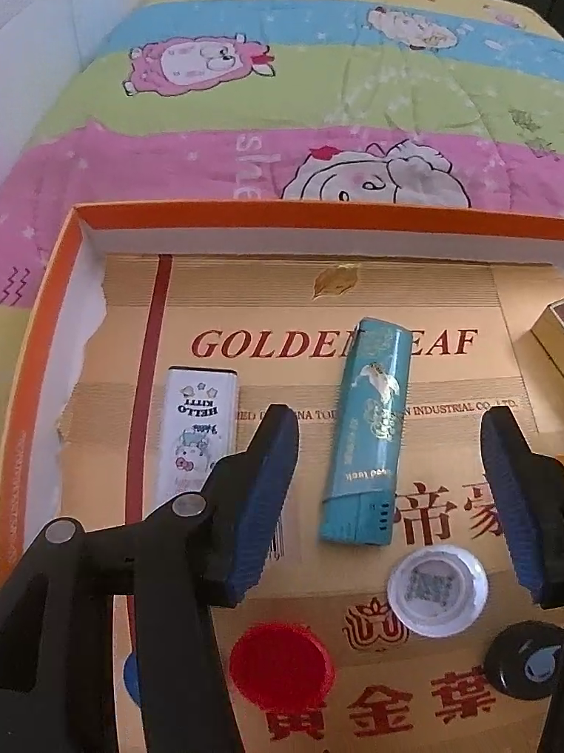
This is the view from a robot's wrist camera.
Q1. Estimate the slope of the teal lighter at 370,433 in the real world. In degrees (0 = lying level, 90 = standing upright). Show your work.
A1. Ends: upper 387,319; lower 354,546
Axis, lower to upper (right, down, forward): (0.24, -0.87, 0.43)
Up: (-0.02, -0.43, -0.90)
Result: 1°

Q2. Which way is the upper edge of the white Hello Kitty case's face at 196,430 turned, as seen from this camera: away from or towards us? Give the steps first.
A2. Normal (right, down, forward): (0.00, -0.39, -0.92)
Result: away

